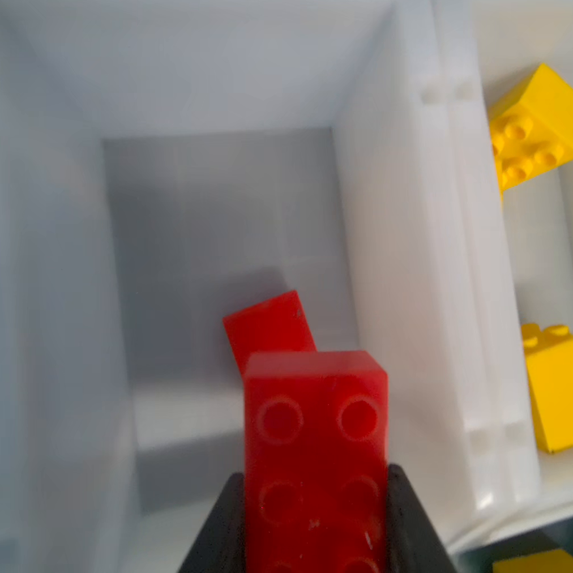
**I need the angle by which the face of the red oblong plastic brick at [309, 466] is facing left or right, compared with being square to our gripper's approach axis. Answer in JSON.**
{"direction": "right", "degrees": 1}

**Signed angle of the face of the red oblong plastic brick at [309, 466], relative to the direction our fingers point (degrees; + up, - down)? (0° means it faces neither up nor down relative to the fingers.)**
28

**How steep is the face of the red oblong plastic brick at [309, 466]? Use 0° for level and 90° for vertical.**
9°.

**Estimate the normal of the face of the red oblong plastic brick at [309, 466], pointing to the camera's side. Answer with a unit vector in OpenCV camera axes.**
(-0.04, 0.04, -1.00)

